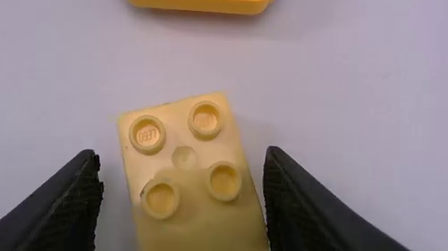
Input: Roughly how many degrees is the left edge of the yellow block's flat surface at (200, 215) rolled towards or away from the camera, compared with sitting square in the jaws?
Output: 1° towards the camera.
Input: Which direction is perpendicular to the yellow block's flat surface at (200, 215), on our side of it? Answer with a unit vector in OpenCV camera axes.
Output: (0.12, -0.16, -0.98)
